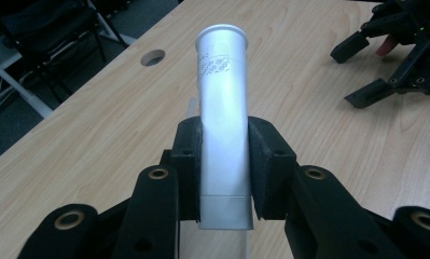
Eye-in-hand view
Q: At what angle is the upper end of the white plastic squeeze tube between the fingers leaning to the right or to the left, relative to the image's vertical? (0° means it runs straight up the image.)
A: 2 degrees left
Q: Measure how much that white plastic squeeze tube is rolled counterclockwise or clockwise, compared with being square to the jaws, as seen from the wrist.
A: 1 degree CCW
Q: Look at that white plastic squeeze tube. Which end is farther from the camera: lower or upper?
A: Upper
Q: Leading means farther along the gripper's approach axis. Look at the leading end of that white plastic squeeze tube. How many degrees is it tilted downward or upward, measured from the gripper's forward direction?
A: 54 degrees up
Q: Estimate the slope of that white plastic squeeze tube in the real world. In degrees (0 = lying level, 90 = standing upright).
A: 18 degrees
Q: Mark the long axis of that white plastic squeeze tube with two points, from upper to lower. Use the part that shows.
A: (219, 24) and (228, 229)
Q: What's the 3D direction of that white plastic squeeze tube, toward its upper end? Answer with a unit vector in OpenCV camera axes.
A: (-0.03, -0.95, 0.31)
